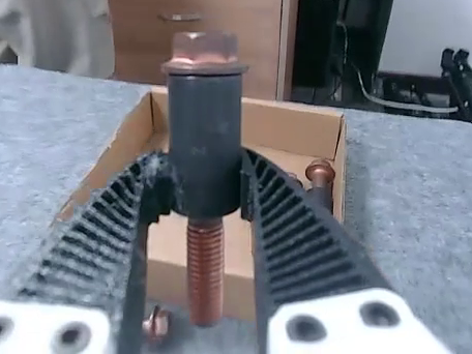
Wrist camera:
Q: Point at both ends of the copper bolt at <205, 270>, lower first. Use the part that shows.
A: <205, 325> and <205, 219>
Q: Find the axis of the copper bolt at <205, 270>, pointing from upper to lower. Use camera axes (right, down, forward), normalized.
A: [-0.02, 0.91, 0.42]
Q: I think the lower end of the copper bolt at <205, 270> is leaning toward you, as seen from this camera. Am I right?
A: nope
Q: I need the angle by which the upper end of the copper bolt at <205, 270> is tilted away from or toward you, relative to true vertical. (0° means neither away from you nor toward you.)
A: 18° away
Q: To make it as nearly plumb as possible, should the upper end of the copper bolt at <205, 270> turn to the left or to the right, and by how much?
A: turn it 4° left
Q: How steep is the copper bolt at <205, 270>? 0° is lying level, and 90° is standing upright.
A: 72°
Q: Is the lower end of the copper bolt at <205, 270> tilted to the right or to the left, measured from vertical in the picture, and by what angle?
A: 0°
